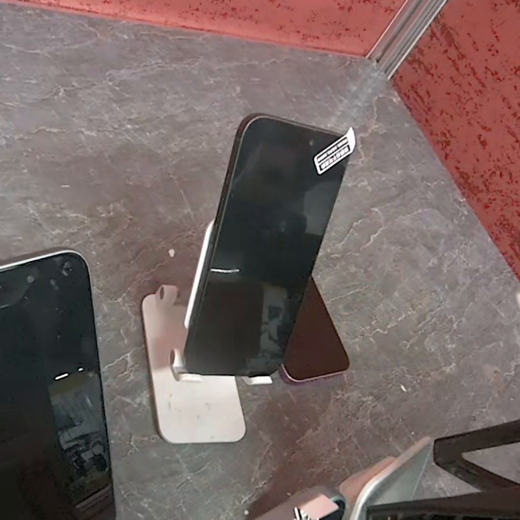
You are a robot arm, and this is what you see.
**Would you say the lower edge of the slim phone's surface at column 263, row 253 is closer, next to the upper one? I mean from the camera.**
No

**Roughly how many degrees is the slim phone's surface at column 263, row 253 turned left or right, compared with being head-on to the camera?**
Right by 28 deg

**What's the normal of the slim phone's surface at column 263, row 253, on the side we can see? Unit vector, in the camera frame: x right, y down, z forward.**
(0.44, 0.37, -0.82)

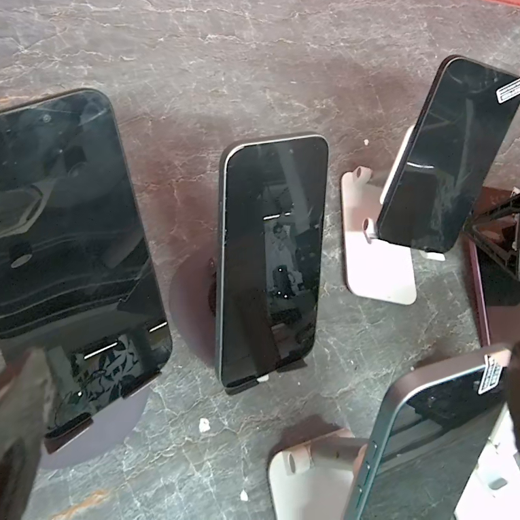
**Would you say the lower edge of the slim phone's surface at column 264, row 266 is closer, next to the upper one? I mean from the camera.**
No

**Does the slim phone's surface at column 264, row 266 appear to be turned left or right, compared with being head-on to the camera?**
Right

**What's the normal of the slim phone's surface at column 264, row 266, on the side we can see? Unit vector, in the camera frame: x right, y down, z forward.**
(0.48, 0.46, -0.75)

